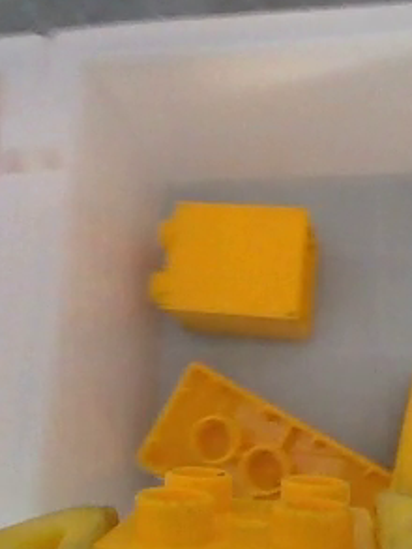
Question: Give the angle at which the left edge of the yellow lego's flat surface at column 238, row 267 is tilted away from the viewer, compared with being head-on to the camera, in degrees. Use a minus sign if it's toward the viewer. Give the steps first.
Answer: Normal (right, down, forward): [-0.23, -0.26, -0.94]
Result: 11

